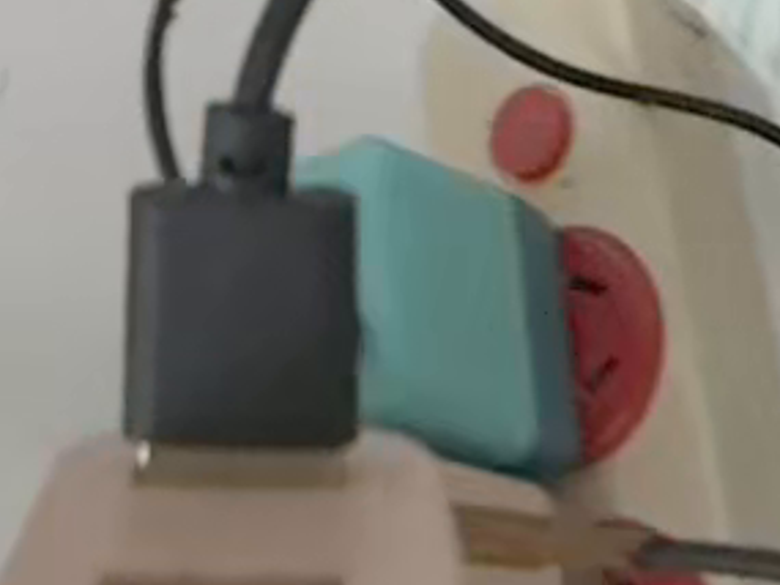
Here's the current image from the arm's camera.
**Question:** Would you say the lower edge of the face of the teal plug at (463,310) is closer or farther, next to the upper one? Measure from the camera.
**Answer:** Closer

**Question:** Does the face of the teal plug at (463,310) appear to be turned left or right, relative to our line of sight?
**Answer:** Right

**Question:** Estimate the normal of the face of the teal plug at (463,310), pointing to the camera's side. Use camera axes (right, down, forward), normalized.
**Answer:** [0.76, -0.32, -0.57]

